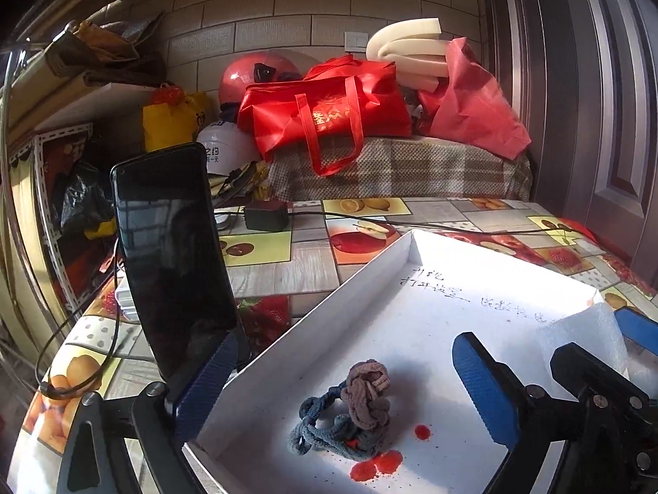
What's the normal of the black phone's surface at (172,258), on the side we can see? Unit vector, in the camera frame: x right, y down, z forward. (0.43, 0.03, -0.90)
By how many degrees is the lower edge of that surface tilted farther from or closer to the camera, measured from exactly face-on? 4 deg farther.
